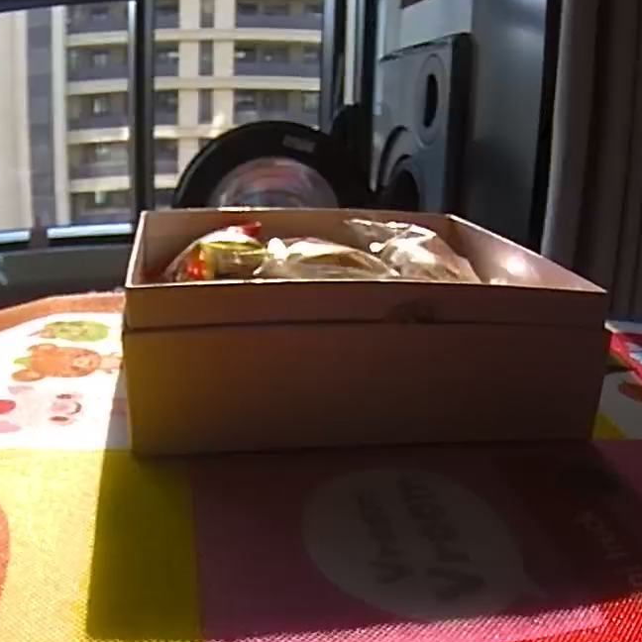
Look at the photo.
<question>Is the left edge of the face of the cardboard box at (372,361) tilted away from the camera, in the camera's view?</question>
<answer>no</answer>
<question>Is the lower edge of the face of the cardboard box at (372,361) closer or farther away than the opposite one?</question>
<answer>farther away</answer>
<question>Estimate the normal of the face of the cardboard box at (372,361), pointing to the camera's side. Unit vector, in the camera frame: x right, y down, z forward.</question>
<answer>x=0.21, y=0.22, z=-0.95</answer>
